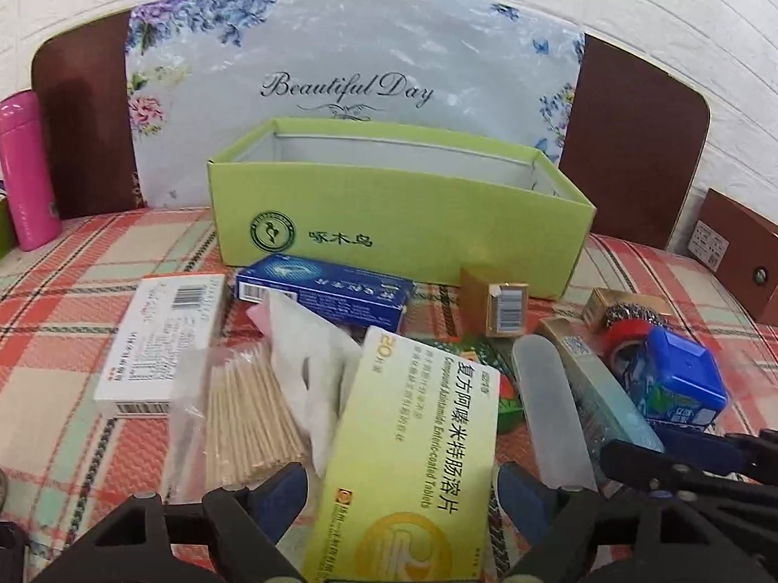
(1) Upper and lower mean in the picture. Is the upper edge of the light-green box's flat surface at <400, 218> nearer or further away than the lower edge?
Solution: Nearer.
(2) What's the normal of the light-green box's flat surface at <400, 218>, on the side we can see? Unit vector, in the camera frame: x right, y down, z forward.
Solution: x=-0.06, y=0.59, z=-0.80
